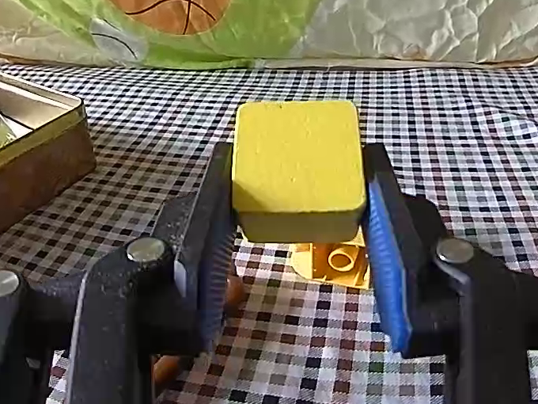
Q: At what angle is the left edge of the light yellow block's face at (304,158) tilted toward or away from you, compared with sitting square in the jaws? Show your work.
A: Normal (right, down, forward): [-0.07, -0.30, -0.95]
Line between the fingertips: [1.00, 0.01, -0.05]
Result: 1 deg away from me
